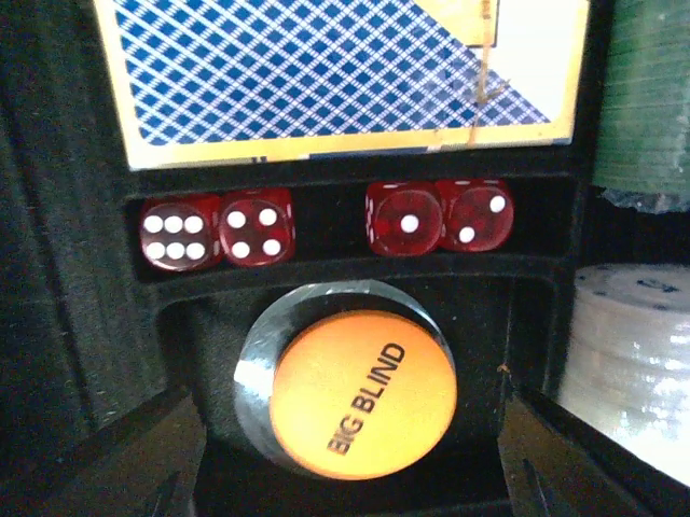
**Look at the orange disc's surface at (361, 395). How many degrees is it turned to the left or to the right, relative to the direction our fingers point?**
right by 6 degrees

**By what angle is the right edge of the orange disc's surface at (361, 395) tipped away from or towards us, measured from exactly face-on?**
away by 8 degrees

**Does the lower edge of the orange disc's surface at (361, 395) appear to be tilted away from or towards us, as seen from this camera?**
away

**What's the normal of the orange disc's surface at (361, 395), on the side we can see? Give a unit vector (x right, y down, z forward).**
[0.08, 0.21, -0.97]

